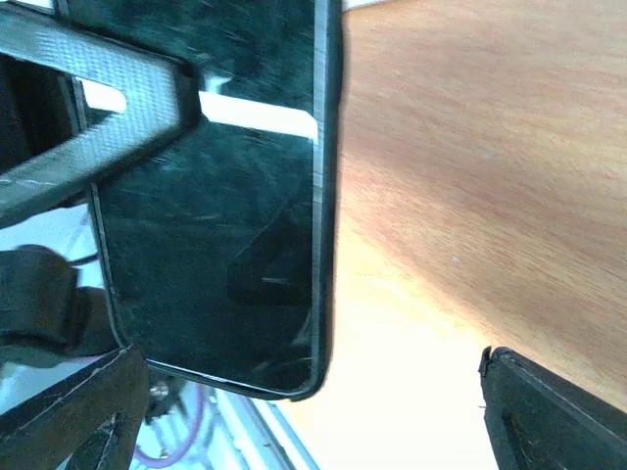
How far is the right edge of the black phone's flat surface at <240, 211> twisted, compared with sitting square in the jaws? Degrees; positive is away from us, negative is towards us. -18
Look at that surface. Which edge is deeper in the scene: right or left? Left
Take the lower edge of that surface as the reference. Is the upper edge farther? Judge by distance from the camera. No
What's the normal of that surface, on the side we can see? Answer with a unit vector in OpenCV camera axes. (-0.31, 0.30, -0.91)
